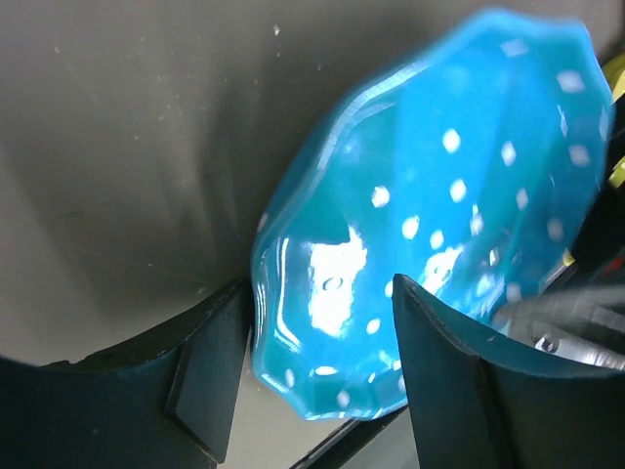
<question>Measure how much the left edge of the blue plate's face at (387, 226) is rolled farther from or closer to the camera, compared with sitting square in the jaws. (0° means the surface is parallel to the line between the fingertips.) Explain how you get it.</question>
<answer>Normal (right, down, forward): (0.51, 0.36, -0.78)
Line between the fingertips: (1.00, 0.00, -0.03)
Result: Closer to the camera by 32 degrees</answer>
